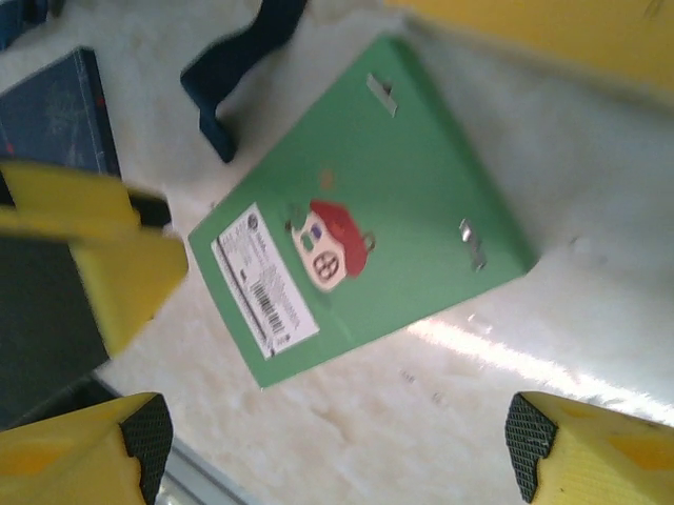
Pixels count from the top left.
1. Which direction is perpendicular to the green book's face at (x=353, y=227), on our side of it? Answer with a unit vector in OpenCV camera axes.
(-0.59, 0.19, -0.78)
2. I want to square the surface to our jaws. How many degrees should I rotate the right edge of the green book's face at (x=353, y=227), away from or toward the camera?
turn it 36 degrees away from the camera
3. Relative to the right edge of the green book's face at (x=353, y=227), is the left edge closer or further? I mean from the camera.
further
